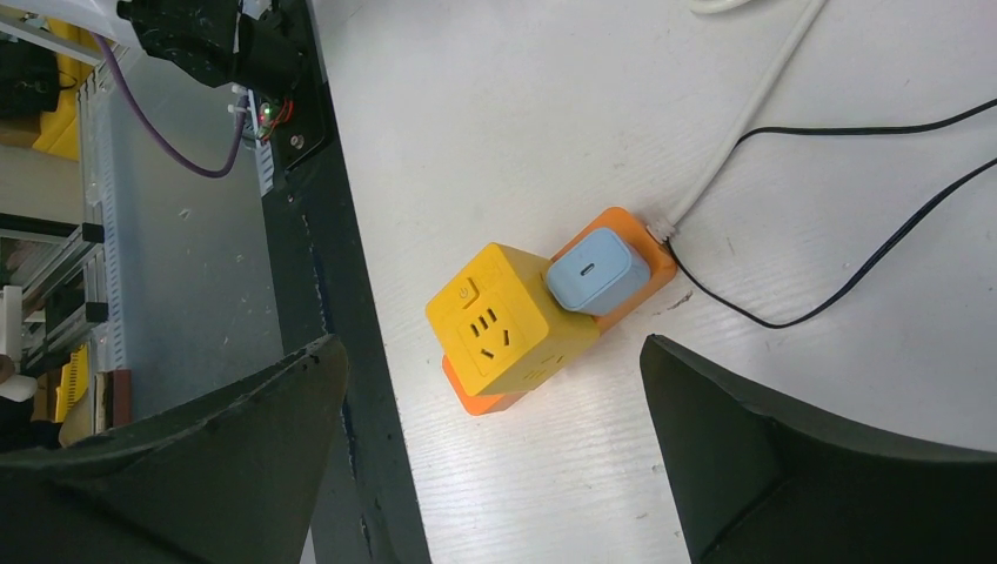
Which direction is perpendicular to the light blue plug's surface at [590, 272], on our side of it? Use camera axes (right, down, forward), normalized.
[-0.47, -0.13, -0.87]
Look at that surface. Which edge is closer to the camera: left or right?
right
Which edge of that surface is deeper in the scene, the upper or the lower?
upper
